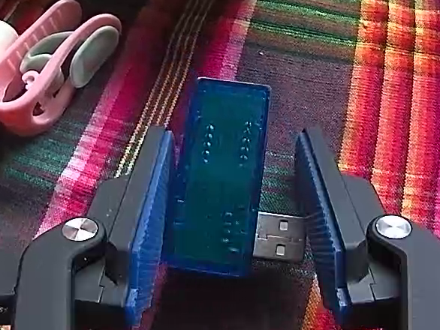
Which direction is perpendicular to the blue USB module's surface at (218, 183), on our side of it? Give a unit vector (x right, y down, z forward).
[-0.07, -0.29, -0.95]
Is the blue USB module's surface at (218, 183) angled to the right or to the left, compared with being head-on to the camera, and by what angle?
5 degrees left
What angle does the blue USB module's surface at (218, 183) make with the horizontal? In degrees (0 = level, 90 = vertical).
5 degrees
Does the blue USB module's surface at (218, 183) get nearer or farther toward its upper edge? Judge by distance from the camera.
Farther
